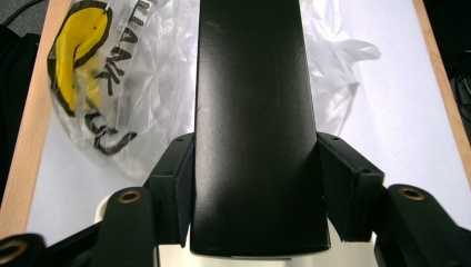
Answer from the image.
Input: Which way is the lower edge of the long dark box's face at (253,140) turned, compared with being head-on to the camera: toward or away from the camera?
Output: Toward
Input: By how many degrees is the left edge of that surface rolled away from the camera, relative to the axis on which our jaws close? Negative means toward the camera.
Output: -2
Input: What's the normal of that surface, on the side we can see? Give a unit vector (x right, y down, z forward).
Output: [0.04, -0.29, -0.96]
